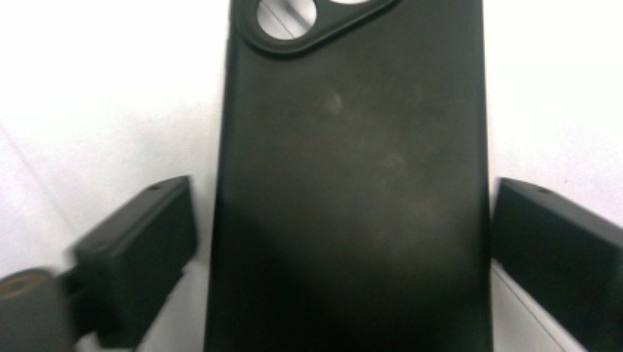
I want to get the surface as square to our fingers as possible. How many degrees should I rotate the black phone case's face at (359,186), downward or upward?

turn it downward by 23°

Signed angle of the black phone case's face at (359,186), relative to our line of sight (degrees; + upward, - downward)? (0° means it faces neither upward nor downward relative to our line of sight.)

3

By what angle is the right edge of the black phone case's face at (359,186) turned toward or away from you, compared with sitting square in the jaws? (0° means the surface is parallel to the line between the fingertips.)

toward me by 1°

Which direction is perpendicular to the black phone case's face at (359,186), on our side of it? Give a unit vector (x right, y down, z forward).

[-0.01, -0.09, -1.00]

